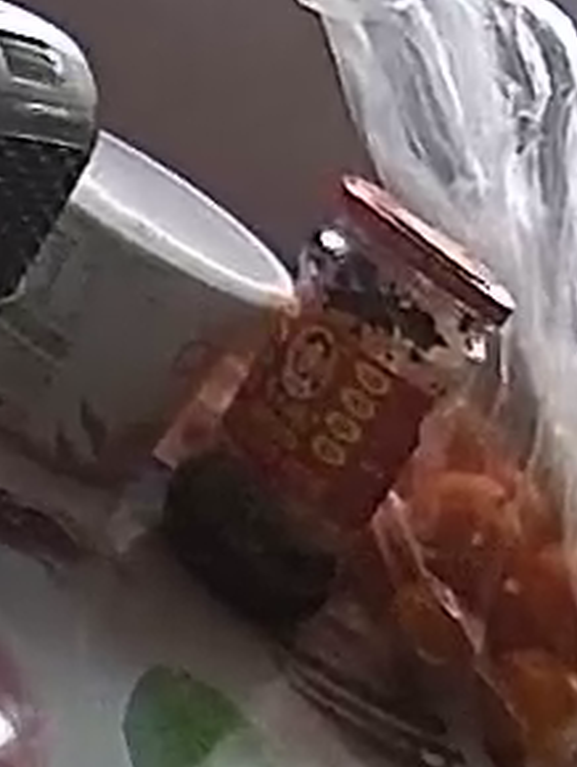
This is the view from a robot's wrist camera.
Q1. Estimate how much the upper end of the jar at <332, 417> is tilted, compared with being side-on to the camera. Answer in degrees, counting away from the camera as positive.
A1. -12

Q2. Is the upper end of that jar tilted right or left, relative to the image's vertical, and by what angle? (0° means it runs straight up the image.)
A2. Right by 31 deg

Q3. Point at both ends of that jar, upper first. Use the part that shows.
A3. <438, 233> and <218, 597>

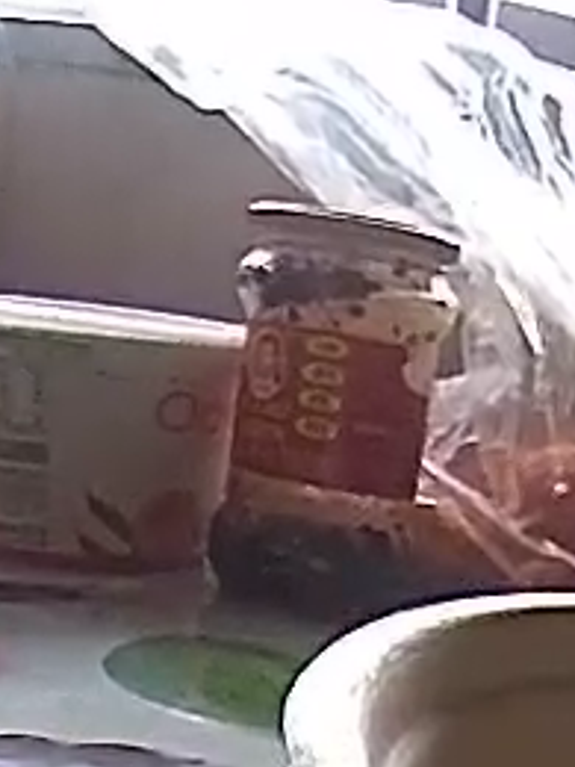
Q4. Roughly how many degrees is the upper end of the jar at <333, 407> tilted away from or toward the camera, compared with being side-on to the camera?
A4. Toward by 4 deg

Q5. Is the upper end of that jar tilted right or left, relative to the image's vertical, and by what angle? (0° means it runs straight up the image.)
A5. Right by 8 deg

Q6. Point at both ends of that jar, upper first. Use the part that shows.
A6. <359, 210> and <304, 607>

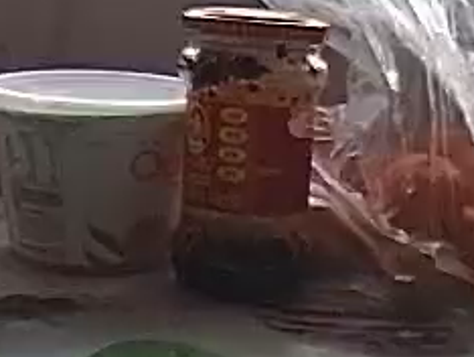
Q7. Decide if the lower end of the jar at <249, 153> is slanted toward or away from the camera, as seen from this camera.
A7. Away

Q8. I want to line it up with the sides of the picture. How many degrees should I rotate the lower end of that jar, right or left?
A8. Turn it right by 3 deg

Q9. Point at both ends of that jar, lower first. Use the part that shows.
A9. <241, 299> and <255, 7>

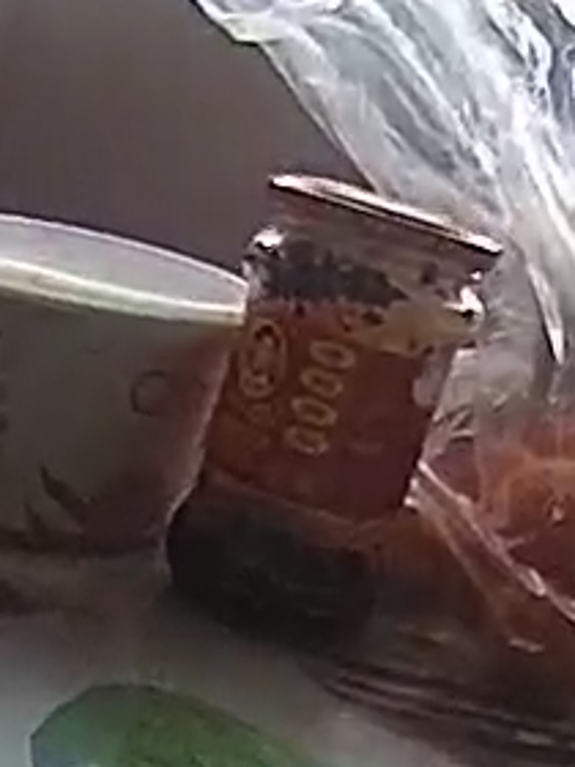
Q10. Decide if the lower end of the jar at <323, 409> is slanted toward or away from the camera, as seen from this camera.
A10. Away

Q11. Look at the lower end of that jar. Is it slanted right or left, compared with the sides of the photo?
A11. Left

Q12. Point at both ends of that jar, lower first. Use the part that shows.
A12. <252, 621> and <393, 200>

